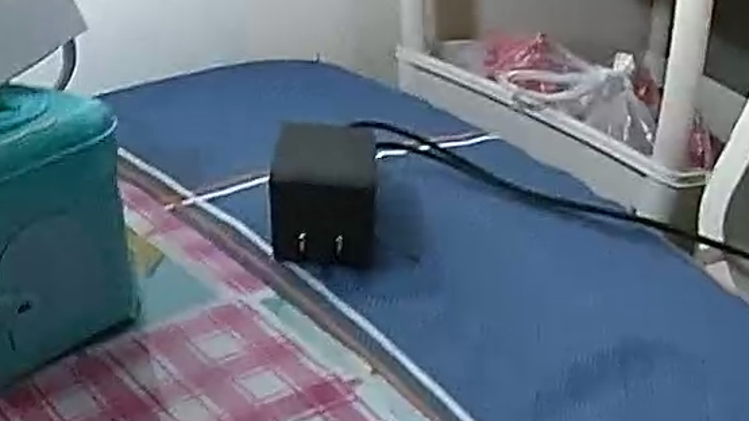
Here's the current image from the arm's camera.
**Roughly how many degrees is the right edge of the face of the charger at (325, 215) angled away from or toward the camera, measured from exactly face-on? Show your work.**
Normal (right, down, forward): (0.05, 0.39, -0.92)
Result: 0 degrees

